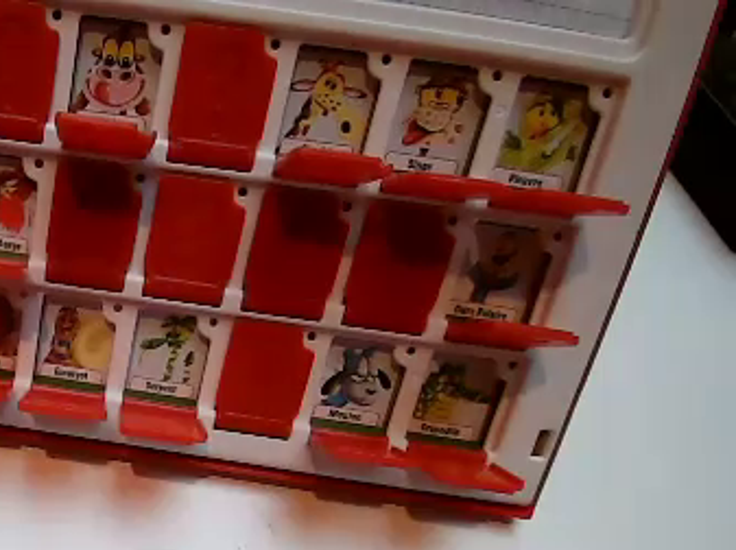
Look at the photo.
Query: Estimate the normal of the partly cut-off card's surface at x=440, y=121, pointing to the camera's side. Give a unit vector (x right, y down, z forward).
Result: (0.26, 0.16, -0.95)
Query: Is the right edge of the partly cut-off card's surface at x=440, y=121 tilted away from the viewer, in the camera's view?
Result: Yes.
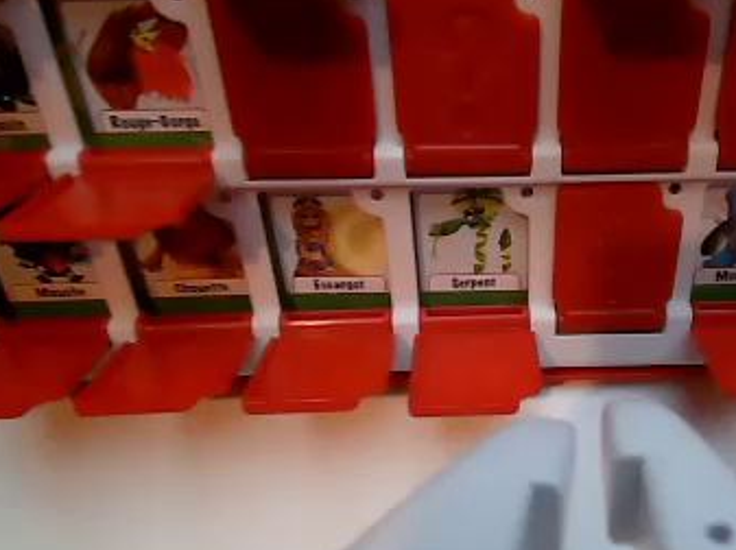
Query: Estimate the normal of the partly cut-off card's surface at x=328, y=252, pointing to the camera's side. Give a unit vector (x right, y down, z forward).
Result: (-0.14, 0.52, -0.84)
